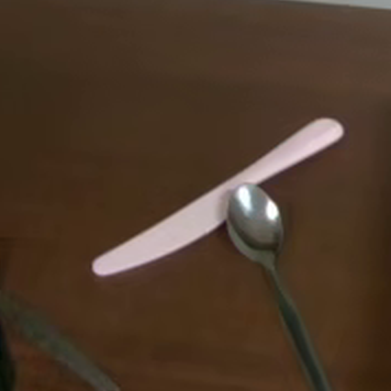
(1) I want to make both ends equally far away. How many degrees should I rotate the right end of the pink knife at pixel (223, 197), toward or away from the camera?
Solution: Turn it 33 deg toward the camera.
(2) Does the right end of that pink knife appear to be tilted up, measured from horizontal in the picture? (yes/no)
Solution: Yes.
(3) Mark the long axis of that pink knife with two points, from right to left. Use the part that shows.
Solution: (336, 119) and (100, 281)
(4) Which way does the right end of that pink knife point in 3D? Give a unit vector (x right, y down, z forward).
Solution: x=0.72, y=-0.48, z=0.50
